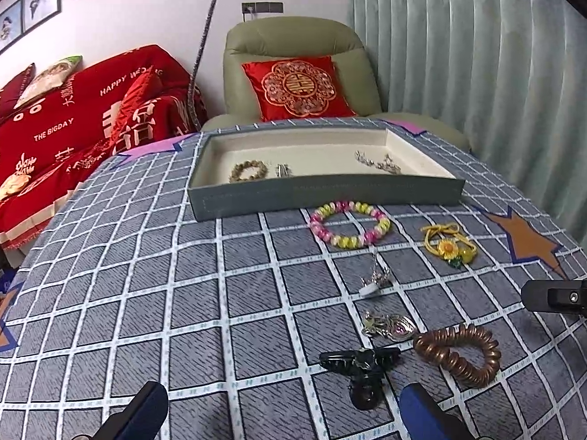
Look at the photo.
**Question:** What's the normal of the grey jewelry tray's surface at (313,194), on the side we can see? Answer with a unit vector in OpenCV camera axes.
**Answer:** (0.16, 0.55, -0.82)

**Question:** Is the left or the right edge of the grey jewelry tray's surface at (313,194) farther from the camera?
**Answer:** Right

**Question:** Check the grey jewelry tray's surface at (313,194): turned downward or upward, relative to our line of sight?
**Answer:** Down

